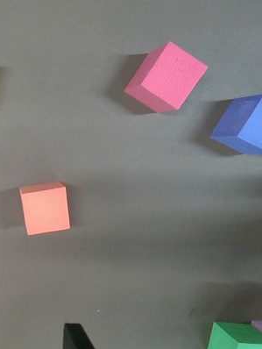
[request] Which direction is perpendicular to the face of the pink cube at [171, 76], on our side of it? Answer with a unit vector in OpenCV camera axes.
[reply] [0.34, 0.13, -0.93]
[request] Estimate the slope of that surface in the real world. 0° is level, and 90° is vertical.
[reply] 1 degree
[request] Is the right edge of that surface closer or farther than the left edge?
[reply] Farther
